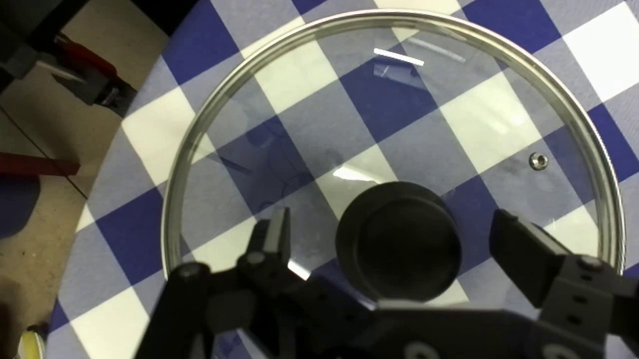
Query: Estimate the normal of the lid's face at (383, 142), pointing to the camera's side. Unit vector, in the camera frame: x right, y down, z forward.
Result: (-0.04, 0.03, -1.00)
